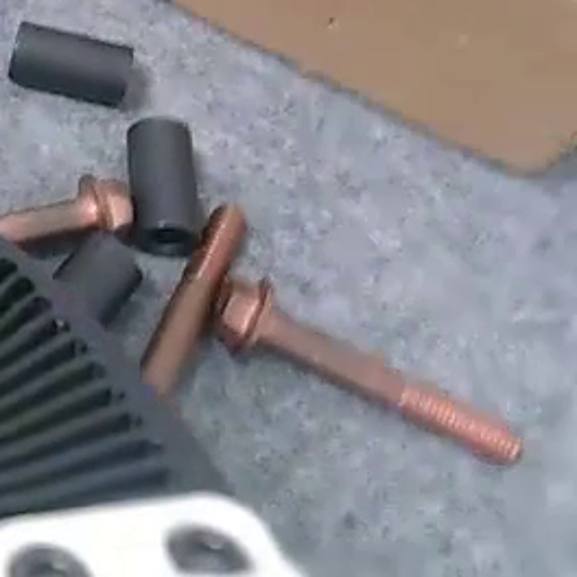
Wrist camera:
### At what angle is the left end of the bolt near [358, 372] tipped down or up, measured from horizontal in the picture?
Up by 27°

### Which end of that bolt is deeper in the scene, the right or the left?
The right end

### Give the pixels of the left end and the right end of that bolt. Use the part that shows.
[215, 300] and [520, 454]

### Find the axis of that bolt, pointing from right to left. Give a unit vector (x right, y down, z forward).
x=-0.85, y=-0.42, z=-0.31

